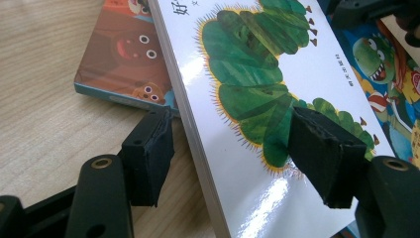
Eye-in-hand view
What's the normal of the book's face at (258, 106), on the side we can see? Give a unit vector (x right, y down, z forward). (0.37, -0.32, -0.87)
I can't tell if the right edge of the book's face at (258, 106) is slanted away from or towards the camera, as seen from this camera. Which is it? Away.
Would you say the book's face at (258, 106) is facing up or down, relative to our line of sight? Up.
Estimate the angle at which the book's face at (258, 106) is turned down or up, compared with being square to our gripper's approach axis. 38° up.
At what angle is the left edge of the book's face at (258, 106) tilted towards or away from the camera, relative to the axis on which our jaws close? 22° towards.
